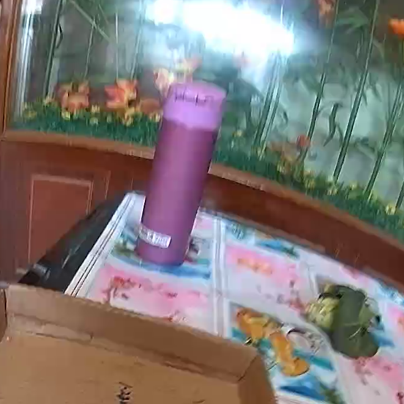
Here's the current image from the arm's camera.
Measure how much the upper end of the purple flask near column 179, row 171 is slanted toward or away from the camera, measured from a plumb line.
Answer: 1 degree away from the camera
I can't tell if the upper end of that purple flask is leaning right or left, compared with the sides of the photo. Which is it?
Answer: right
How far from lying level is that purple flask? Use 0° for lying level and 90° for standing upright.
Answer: 87 degrees
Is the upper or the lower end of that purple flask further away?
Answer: the lower end
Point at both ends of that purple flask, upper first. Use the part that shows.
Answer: column 199, row 81 and column 157, row 263
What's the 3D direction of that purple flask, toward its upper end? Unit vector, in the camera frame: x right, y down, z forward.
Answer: x=0.26, y=-0.93, z=-0.26
